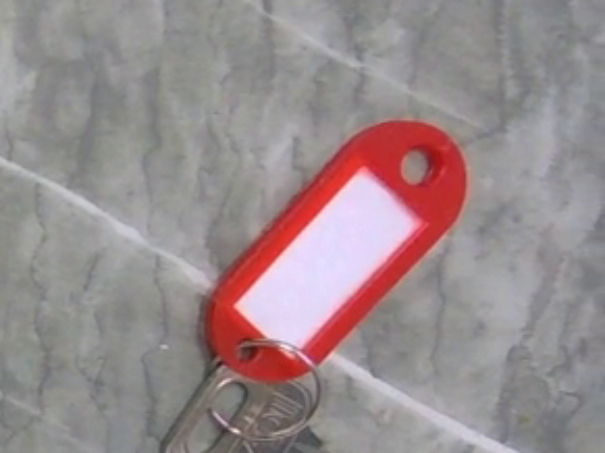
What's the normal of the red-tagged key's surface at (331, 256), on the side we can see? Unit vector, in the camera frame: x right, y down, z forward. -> [0.51, 0.02, -0.86]
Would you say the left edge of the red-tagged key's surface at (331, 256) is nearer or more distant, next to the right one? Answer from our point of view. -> Nearer.
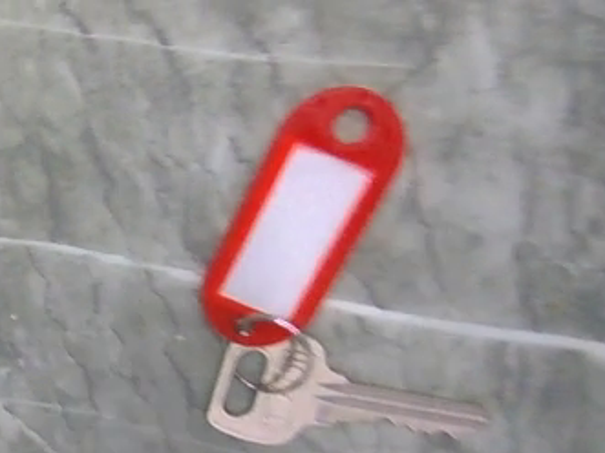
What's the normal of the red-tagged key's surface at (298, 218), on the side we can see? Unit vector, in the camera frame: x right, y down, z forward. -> [0.16, 0.11, -0.98]
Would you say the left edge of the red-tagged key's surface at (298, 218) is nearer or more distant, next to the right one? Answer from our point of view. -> Nearer.
